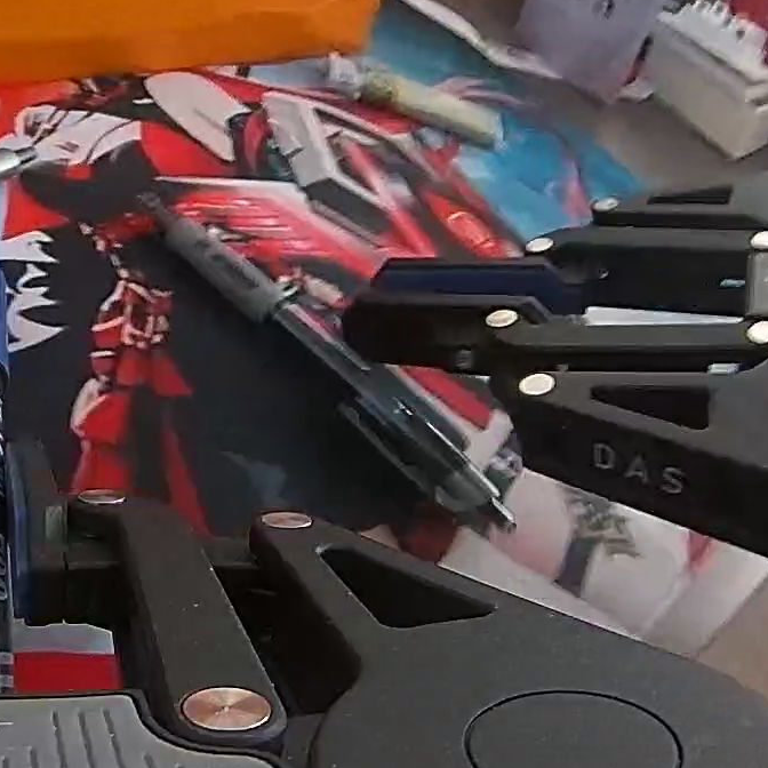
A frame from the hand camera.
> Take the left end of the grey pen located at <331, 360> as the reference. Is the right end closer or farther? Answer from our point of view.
closer
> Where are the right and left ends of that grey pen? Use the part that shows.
<508, 531> and <144, 194>
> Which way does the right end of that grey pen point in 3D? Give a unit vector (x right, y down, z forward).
(0.73, 0.65, -0.22)
